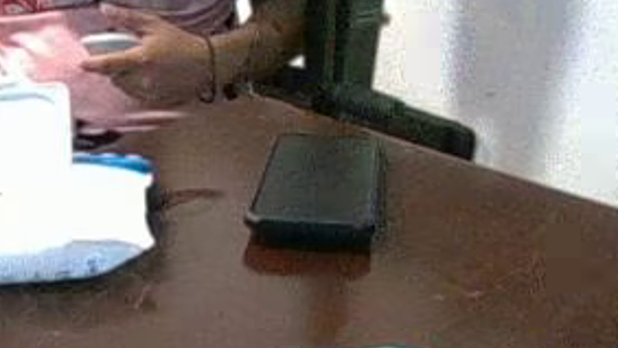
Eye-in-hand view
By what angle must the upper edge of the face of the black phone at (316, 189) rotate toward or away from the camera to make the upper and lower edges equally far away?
turn it 68 degrees toward the camera
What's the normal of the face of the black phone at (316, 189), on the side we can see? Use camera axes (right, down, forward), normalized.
x=0.04, y=-0.93, z=-0.36
